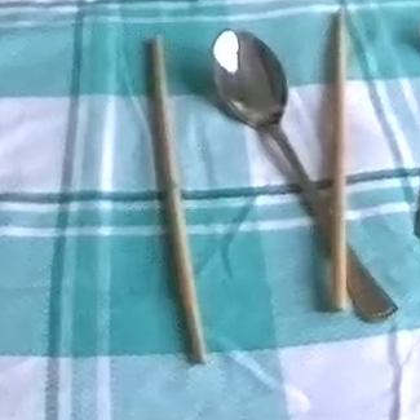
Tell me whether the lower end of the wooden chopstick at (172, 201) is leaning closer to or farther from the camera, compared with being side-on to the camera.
Closer
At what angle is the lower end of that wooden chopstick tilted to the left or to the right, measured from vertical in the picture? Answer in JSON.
{"direction": "right", "degrees": 8}
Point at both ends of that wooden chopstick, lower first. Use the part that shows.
(197, 363) and (151, 37)
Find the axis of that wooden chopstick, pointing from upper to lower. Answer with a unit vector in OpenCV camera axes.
x=0.14, y=0.76, z=-0.63
